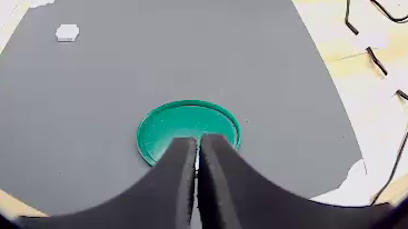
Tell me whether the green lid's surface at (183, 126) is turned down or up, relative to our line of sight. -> Up
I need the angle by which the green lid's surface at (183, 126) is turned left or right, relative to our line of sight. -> Left by 6 degrees
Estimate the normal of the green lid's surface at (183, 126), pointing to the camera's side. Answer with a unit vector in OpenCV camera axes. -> (-0.04, -0.59, -0.81)
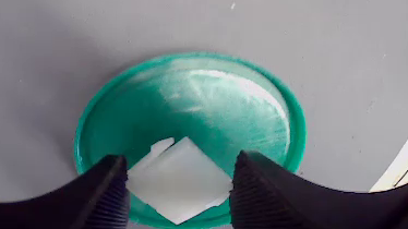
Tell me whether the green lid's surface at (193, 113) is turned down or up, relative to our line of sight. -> Down
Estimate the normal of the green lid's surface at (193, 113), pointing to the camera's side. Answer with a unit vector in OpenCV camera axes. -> (0.12, 0.33, -0.94)
